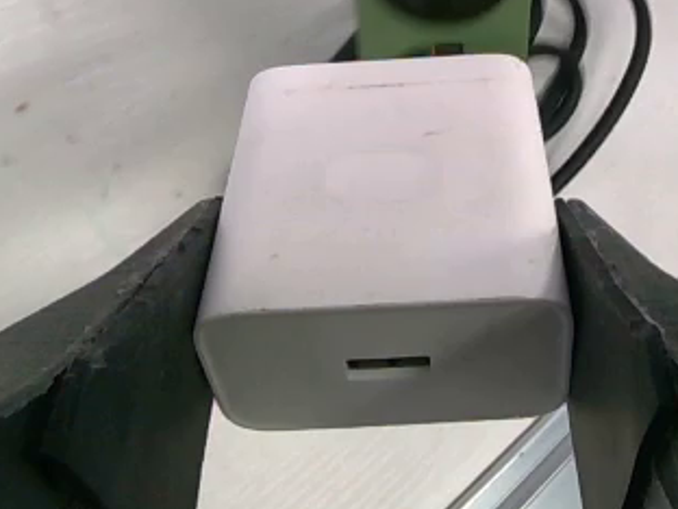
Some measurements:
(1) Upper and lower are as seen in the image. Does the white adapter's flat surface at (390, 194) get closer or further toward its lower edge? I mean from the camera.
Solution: Closer
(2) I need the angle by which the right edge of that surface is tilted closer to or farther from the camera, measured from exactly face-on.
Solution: Closer by 6°
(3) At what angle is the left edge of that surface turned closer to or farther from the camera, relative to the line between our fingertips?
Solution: Farther by 3°
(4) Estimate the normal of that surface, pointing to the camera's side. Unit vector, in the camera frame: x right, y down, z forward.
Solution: [-0.12, -0.61, -0.78]
